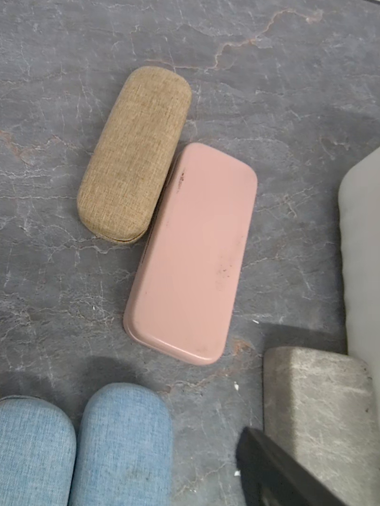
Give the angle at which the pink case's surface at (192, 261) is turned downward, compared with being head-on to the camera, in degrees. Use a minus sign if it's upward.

-19

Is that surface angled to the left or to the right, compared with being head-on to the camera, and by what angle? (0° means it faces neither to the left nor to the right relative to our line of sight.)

To the right by 26°

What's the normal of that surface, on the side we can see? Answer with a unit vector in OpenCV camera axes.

[0.40, -0.32, -0.86]

